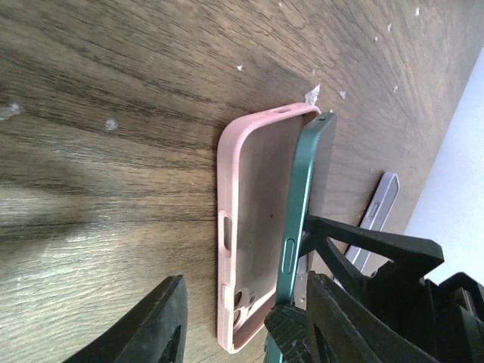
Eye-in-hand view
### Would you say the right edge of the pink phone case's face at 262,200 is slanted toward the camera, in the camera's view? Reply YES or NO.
NO

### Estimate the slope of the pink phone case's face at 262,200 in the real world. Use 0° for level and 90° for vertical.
4 degrees

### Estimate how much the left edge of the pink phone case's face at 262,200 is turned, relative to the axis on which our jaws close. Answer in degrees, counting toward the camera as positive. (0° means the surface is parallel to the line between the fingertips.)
50

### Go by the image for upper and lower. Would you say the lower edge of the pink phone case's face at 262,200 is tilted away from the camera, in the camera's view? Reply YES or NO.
YES

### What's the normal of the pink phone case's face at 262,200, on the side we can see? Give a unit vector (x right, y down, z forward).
[0.76, 0.35, -0.55]

